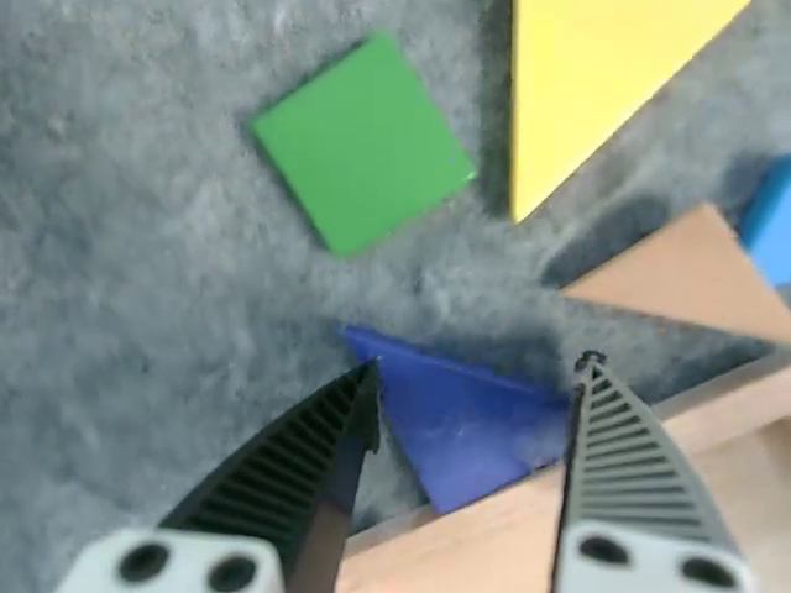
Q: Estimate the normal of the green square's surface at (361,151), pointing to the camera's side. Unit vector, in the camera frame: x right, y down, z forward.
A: (-0.08, 0.15, -0.98)
